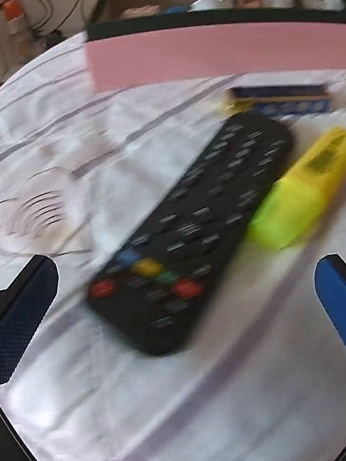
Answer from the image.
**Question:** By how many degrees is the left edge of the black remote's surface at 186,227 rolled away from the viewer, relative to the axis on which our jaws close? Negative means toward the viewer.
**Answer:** 3

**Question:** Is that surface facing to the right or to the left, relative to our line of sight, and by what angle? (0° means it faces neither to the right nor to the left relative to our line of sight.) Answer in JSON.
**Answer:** {"direction": "left", "degrees": 2}

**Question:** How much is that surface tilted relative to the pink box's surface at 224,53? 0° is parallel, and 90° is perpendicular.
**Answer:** 87°

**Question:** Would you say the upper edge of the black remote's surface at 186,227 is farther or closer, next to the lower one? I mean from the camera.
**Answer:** Farther

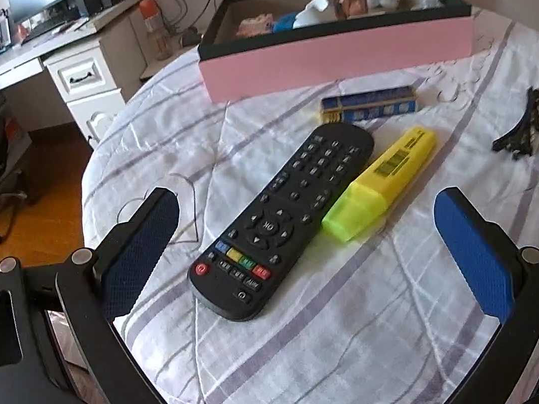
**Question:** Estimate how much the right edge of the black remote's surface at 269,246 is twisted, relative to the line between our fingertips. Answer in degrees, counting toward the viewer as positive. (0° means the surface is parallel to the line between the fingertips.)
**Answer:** 5

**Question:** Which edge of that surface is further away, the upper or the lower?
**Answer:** Upper

